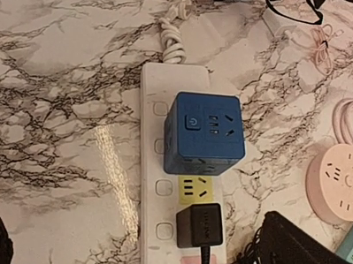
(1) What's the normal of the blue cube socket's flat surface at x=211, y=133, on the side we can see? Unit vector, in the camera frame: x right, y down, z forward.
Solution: x=0.22, y=-0.36, z=-0.91
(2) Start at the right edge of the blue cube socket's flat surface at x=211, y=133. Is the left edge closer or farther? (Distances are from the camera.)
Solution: closer
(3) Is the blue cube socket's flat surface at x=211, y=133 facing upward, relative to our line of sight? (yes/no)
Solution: yes
